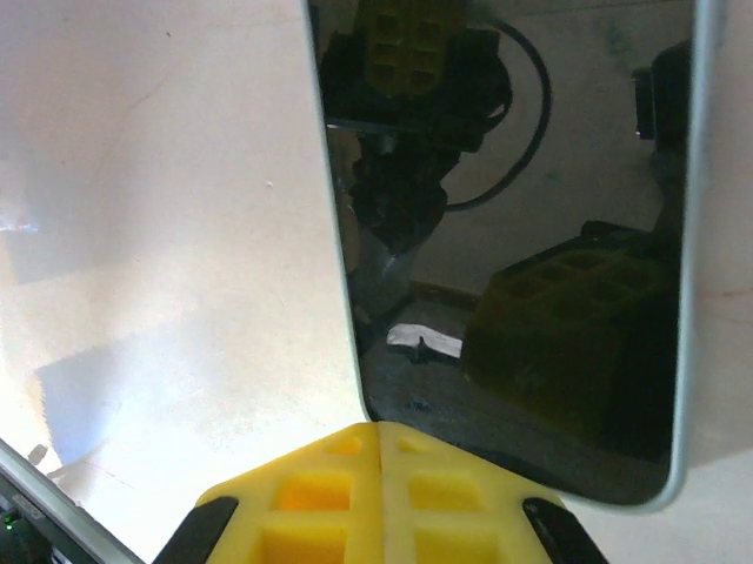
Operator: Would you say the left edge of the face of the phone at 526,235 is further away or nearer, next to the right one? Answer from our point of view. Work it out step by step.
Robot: Normal (right, down, forward): [-0.54, 0.27, -0.80]
Result: Further away
